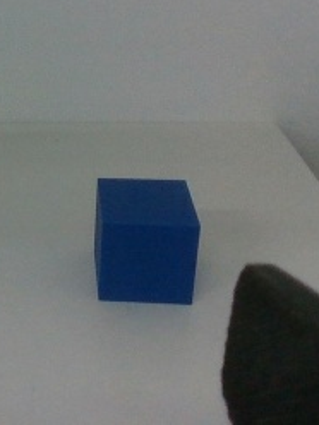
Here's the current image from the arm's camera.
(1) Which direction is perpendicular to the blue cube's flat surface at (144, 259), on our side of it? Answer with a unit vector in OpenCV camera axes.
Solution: [0.10, 0.50, -0.86]
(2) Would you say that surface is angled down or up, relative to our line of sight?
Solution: Down.
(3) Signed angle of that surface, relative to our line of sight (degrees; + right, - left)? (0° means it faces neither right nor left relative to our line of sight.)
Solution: 6
